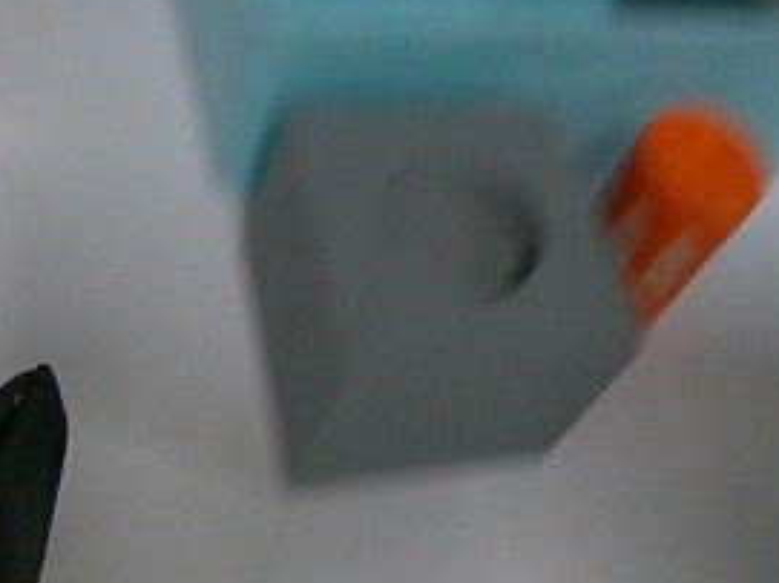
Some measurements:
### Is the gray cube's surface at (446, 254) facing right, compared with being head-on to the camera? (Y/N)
Y

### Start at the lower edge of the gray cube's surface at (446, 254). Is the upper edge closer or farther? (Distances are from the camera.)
Farther

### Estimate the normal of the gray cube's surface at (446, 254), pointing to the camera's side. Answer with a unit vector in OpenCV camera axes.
(0.23, -0.51, -0.83)

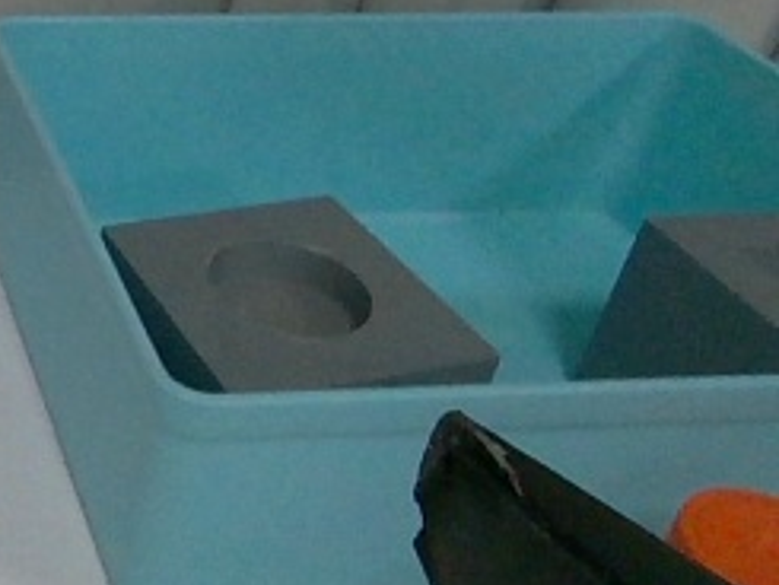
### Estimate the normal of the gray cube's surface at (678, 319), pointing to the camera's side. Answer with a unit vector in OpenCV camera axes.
(-0.86, 0.06, -0.51)

